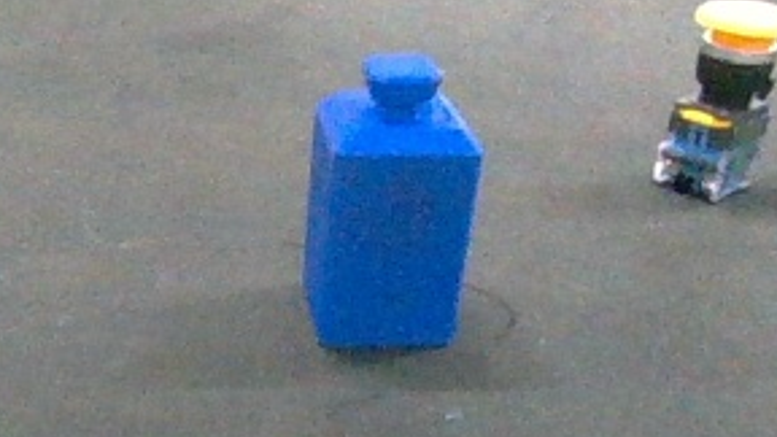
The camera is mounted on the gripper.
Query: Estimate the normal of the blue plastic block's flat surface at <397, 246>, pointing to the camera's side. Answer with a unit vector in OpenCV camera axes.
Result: (0.18, 0.42, -0.89)
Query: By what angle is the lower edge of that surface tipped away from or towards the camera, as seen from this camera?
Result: Away by 27 deg
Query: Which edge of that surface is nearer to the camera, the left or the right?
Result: Left
